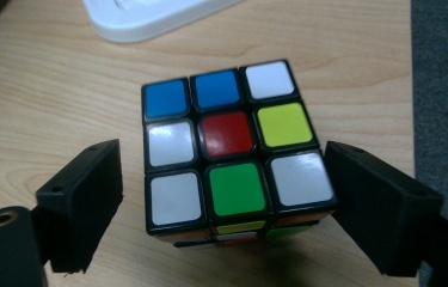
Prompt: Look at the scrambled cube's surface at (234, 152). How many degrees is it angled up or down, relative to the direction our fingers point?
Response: Up by 43°.

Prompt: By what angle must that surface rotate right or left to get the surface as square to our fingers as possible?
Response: Turn it right by 6°.

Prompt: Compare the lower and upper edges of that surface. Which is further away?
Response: Upper.

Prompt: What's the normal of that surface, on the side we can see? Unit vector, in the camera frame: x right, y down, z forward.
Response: x=0.04, y=-0.43, z=-0.90

